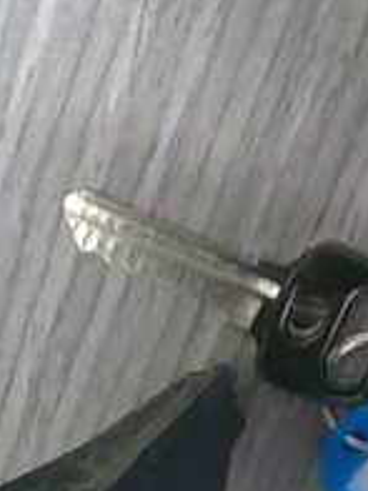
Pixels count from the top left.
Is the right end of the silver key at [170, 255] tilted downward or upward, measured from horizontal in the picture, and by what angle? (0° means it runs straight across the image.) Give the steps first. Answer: Ends: right [276, 299]; left [59, 209]
Result: Down by 23°
